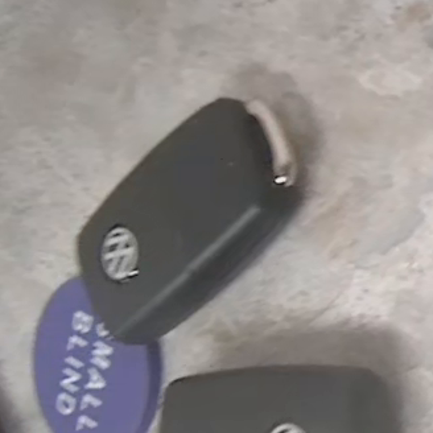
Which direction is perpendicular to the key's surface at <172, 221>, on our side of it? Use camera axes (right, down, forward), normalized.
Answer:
x=-0.78, y=-0.05, z=-0.62
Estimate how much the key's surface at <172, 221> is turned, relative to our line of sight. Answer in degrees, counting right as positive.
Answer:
-54
